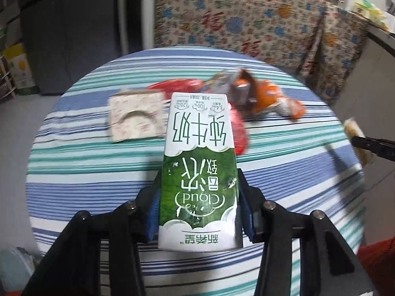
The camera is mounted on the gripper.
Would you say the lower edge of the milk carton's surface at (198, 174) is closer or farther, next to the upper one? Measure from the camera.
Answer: closer
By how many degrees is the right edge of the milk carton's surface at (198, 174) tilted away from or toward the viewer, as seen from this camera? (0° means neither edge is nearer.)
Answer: away by 2°
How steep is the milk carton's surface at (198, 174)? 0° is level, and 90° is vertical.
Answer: 10°
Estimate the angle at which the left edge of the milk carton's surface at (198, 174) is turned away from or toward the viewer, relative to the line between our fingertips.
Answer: toward by 1°
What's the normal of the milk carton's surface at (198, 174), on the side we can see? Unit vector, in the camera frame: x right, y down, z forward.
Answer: (0.03, -0.44, -0.90)
